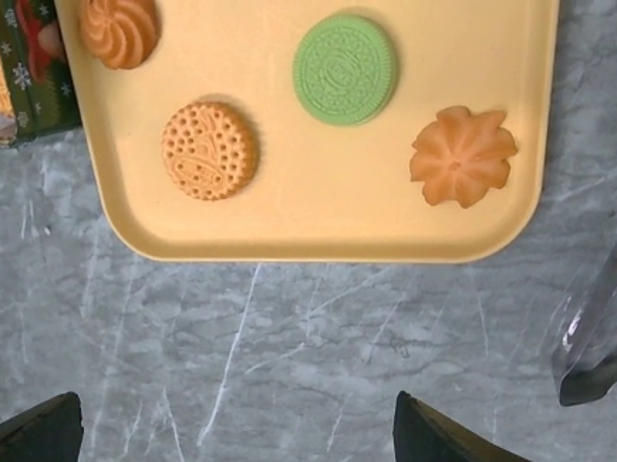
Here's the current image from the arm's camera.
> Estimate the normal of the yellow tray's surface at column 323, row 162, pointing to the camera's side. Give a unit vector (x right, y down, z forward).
[-0.28, 0.29, -0.92]
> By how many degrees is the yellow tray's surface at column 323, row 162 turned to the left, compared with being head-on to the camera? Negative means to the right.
15
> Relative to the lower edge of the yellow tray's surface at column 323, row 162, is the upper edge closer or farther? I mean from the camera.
Closer.
